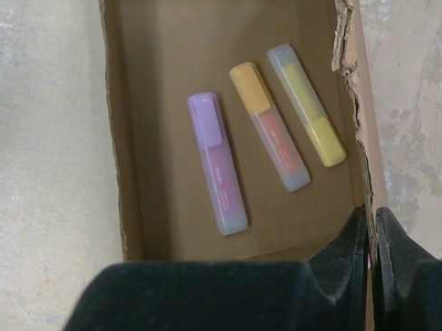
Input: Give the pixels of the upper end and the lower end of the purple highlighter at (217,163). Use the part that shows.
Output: (199,93) and (236,232)
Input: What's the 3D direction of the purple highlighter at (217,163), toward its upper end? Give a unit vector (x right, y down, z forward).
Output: (-0.25, -0.97, -0.06)
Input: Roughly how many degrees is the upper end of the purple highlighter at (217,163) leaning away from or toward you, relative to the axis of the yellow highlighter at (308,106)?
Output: 7 deg toward me.
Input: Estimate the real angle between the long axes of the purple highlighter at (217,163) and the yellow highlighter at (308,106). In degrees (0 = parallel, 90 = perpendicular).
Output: 14 deg.
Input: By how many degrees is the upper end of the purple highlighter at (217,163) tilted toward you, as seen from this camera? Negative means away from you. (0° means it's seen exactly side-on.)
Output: 3
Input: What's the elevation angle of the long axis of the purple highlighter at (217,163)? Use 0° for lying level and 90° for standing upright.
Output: 3 deg.
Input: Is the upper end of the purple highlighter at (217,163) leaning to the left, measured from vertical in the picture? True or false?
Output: True.
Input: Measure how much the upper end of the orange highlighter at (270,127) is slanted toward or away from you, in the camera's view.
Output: 2 deg away from me.
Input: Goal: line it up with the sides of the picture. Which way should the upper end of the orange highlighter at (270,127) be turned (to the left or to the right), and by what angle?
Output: Turn it 26 deg to the right.
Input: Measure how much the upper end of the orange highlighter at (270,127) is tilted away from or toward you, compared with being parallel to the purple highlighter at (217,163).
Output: 2 deg away from me.
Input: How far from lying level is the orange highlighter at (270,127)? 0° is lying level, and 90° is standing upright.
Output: 0 deg.
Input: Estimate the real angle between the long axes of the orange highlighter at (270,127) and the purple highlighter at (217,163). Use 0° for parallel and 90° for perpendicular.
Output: 12 deg.
